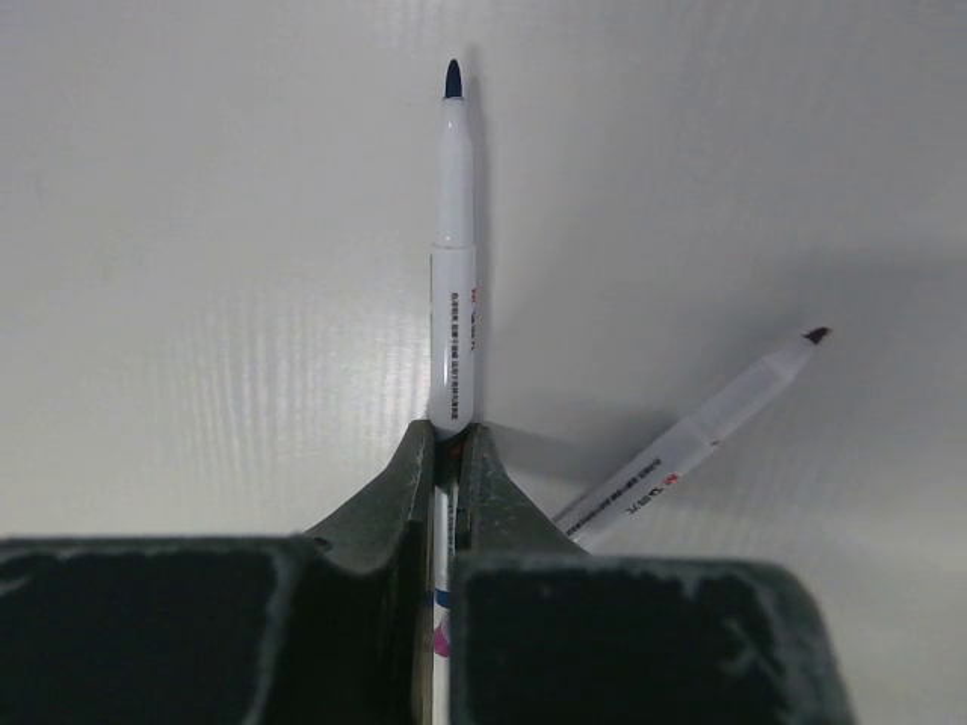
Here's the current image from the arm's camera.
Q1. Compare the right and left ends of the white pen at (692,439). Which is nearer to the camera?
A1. Right.

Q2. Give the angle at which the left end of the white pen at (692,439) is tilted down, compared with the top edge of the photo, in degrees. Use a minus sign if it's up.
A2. 38

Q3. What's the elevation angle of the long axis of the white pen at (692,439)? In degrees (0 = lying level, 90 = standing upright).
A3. 2 degrees.

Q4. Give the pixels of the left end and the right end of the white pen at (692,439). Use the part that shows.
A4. (566,538) and (830,331)

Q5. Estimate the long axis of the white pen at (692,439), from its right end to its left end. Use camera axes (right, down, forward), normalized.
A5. [-0.66, 0.66, 0.36]

